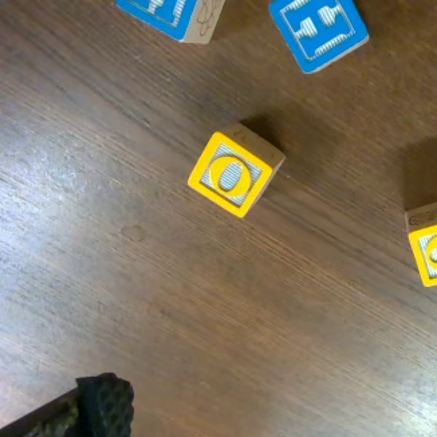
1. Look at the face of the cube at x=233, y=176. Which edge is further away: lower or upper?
the lower edge
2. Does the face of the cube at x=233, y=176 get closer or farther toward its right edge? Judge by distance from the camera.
closer
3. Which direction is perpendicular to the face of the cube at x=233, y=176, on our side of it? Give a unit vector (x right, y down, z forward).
(-0.32, 0.32, -0.89)
